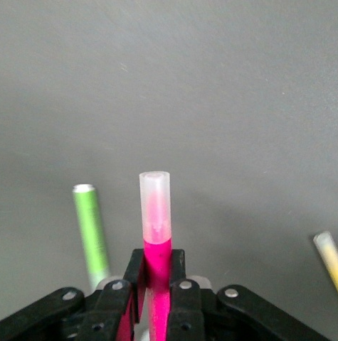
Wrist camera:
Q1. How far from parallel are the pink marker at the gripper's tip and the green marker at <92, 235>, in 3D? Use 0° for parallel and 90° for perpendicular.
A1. 4 degrees

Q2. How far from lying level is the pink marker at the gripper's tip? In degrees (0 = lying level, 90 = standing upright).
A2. 1 degree

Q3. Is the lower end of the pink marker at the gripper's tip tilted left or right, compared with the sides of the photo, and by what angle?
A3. 2 degrees right

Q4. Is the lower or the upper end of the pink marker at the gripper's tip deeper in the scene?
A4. the lower end

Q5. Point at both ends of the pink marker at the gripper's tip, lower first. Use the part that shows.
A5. <160, 340> and <155, 171>

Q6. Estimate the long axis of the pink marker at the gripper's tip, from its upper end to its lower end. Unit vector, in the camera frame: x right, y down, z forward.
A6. [0.02, 0.98, 0.21]

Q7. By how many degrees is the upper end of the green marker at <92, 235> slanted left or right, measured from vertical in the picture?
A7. 9 degrees left

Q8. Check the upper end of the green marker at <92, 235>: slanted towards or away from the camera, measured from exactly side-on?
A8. towards the camera

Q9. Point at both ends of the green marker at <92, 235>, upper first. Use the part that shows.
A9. <83, 183> and <101, 289>

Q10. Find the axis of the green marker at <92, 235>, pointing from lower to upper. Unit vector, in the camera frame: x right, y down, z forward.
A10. [-0.09, -0.97, -0.21]

